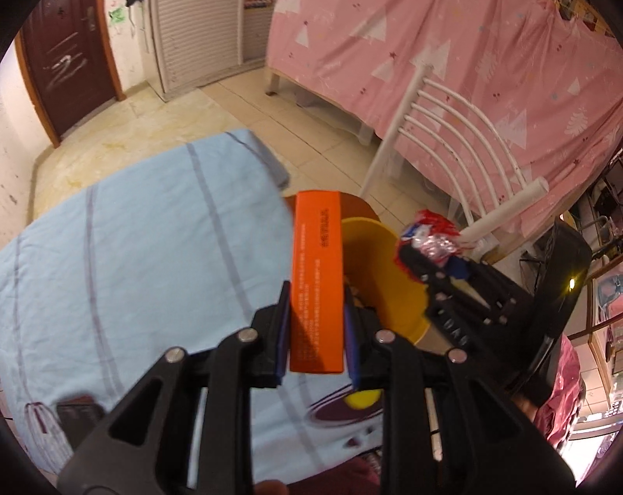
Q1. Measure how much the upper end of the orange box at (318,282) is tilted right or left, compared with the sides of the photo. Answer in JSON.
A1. {"direction": "none", "degrees": 0}

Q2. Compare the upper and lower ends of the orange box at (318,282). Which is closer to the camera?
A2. Lower

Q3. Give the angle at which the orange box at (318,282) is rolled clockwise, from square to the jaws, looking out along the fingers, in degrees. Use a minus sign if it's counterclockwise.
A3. 1

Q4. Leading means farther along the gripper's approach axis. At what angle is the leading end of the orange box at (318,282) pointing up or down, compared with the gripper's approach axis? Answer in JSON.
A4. {"direction": "up", "degrees": 50}

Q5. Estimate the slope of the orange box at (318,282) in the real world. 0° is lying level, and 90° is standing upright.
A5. 4 deg

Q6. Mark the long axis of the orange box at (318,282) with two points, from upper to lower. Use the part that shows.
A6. (318,191) and (317,373)

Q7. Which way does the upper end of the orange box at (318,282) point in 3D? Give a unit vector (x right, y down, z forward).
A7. [0.02, -0.93, 0.37]

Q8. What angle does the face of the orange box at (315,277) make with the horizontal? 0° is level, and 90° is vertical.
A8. 10 deg

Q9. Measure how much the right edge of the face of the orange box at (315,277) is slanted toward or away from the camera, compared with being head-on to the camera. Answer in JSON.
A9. {"direction": "toward", "degrees": 1}

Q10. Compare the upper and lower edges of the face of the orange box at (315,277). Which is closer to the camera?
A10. Lower

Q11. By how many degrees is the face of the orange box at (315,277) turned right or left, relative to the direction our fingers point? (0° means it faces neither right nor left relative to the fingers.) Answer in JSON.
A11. {"direction": "left", "degrees": 2}

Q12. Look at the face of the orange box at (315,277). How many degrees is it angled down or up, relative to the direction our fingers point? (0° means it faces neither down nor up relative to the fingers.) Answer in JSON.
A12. {"direction": "up", "degrees": 40}

